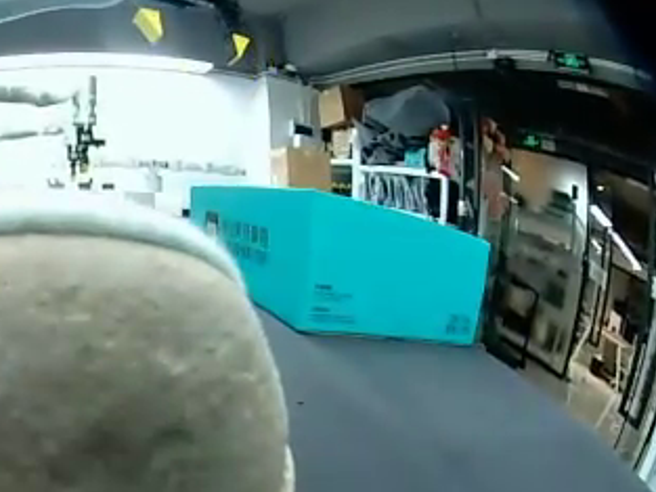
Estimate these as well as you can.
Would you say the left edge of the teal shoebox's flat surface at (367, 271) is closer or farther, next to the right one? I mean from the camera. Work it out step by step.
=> Normal (right, down, forward): (0.55, 0.15, -0.82)
Result: Closer
